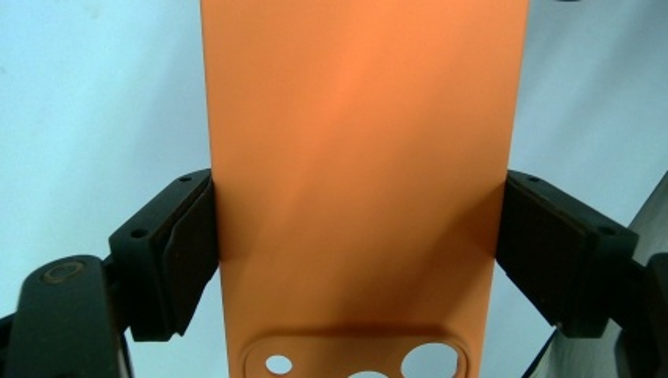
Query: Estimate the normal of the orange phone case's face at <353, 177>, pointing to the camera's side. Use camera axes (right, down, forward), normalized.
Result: (0.01, 0.24, -0.97)
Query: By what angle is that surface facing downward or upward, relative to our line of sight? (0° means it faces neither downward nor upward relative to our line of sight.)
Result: Downward by 12 degrees
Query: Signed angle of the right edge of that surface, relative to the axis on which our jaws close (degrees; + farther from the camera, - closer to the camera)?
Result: 1
